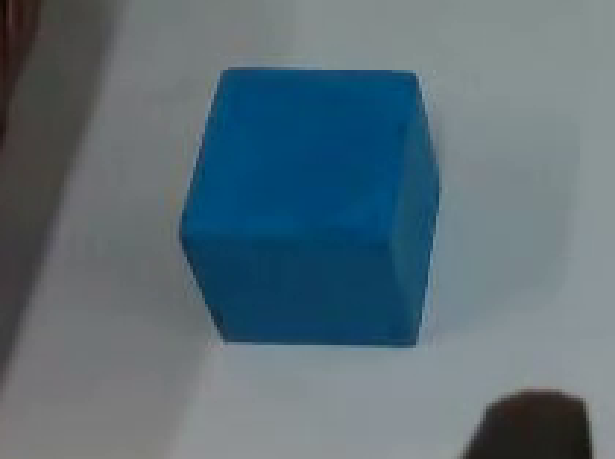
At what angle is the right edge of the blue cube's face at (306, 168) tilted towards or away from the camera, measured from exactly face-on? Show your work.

Normal (right, down, forward): x=-0.19, y=-0.56, z=-0.81
Result: towards by 13°

